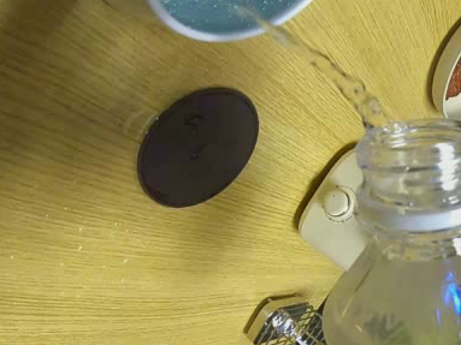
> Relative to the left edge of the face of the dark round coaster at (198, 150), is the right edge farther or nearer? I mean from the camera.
farther
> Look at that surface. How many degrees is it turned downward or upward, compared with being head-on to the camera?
down by 28 deg
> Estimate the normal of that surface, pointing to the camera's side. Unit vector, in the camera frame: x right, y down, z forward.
x=0.54, y=0.45, z=-0.71
